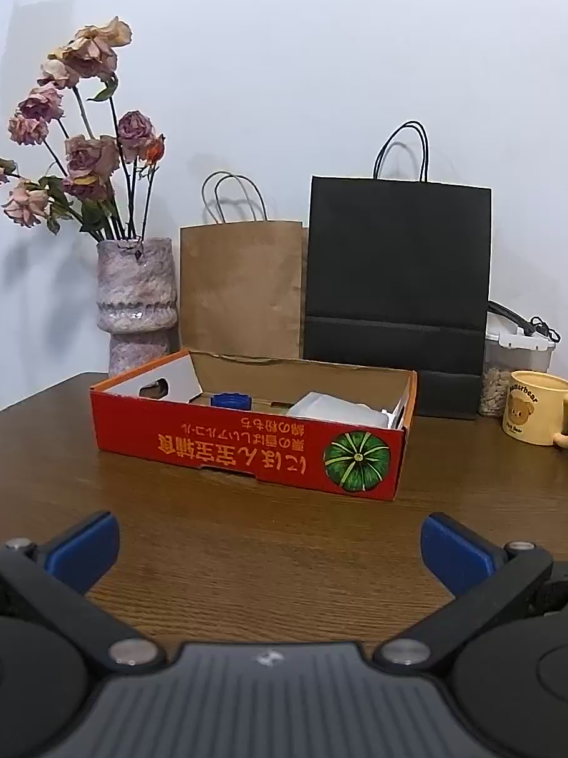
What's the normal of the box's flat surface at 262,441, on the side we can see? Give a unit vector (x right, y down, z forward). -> [-0.30, 0.28, -0.91]
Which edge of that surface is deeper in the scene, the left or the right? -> the left edge
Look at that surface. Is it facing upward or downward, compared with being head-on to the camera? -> downward
